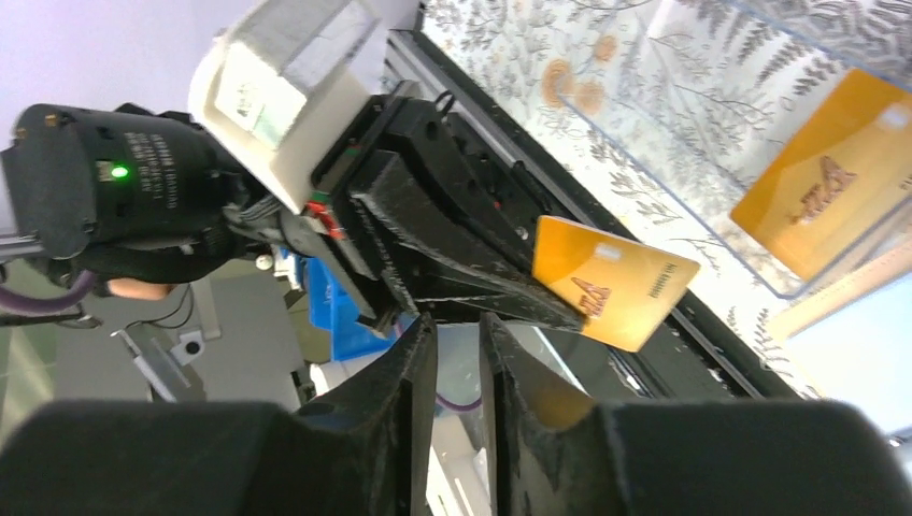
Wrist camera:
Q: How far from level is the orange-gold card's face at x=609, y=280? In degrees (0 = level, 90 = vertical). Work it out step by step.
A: Normal (right, down, forward): (-0.45, 0.76, -0.46)
Up: (-0.86, 0.17, -0.48)
Result: 42 deg
